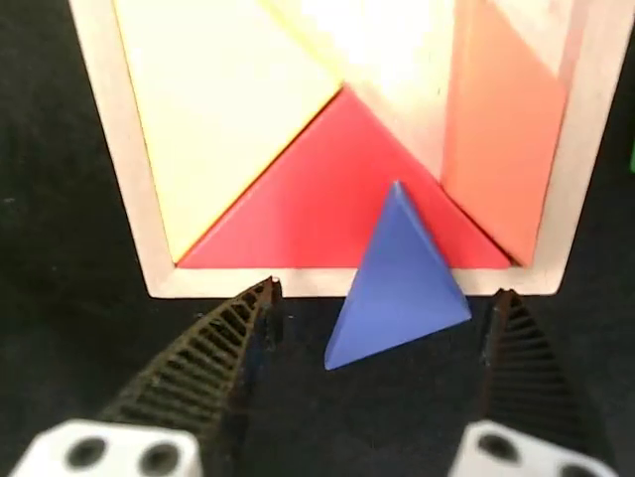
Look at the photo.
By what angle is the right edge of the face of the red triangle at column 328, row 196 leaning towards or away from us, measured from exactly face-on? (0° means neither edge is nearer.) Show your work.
Normal (right, down, forward): (-0.06, 0.48, -0.87)
Result: 3° towards us

